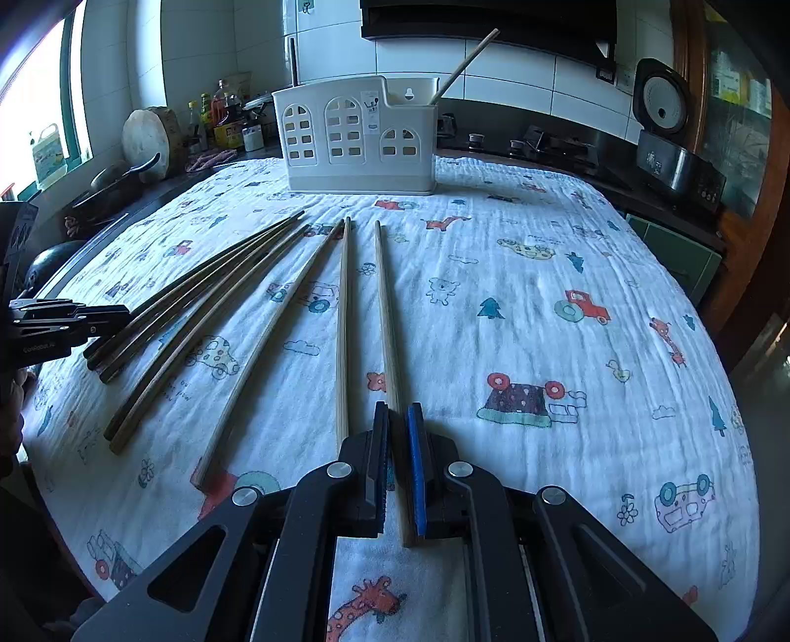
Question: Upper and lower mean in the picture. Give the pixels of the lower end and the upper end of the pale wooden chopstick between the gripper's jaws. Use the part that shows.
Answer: (409, 546) and (377, 220)

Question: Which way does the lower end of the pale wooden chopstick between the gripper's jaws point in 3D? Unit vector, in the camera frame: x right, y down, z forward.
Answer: [0.08, 0.68, -0.73]

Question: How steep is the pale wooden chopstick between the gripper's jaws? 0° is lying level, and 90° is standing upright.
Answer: 0 degrees.

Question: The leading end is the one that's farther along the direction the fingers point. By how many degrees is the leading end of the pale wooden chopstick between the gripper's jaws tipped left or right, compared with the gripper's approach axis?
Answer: Left by 5 degrees.

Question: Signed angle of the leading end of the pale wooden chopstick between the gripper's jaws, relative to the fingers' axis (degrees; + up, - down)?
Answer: 31

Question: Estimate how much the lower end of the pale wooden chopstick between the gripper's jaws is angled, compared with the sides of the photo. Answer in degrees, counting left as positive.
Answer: -6

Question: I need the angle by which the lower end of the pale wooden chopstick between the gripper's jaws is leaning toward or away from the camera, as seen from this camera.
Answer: Toward the camera by 49 degrees.

